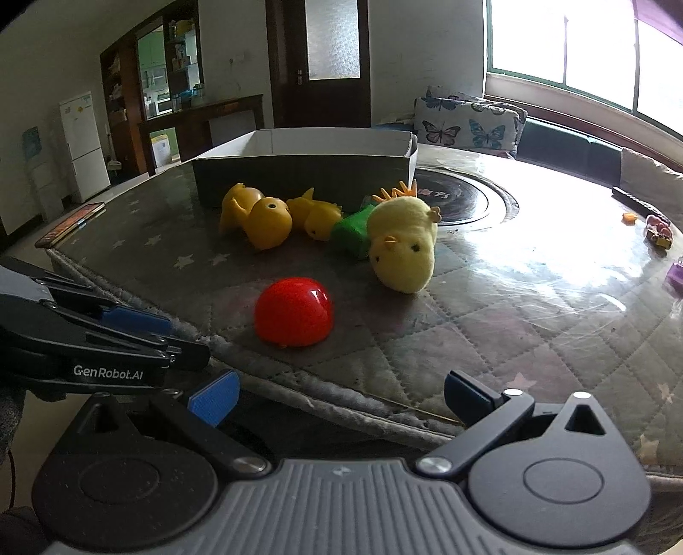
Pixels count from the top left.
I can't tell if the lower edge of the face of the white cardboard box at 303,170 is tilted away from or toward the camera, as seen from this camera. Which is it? away
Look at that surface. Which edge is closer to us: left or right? right
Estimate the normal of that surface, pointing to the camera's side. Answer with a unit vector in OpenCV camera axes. [-0.22, 0.60, -0.77]
